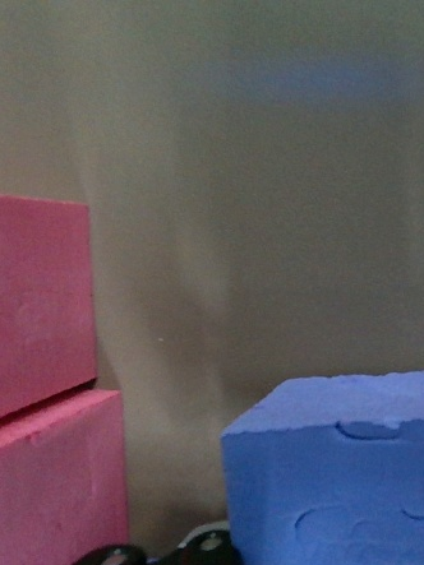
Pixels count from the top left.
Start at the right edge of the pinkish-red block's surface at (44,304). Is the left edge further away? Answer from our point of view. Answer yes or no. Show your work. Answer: Normal (right, down, forward): x=0.93, y=-0.01, z=-0.37
Result: no
